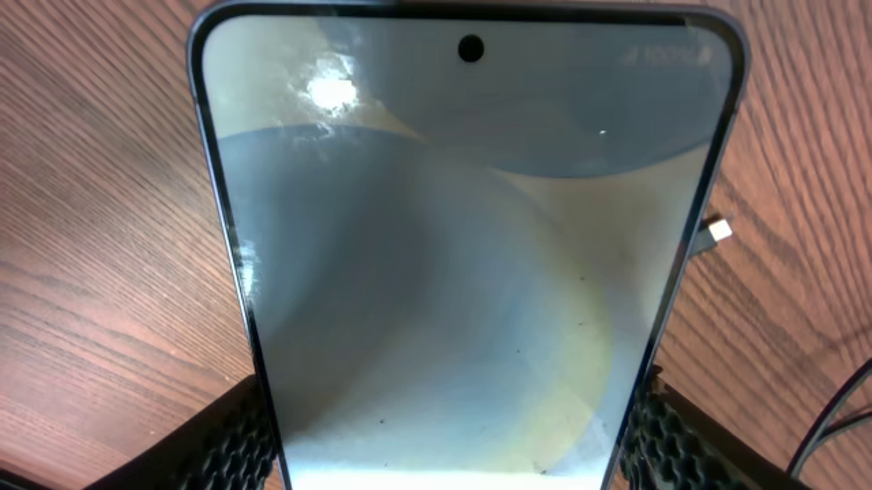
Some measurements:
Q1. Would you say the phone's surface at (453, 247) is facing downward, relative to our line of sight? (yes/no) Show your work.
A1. Normal (right, down, forward): (0.01, 0.44, -0.90)
Result: Yes

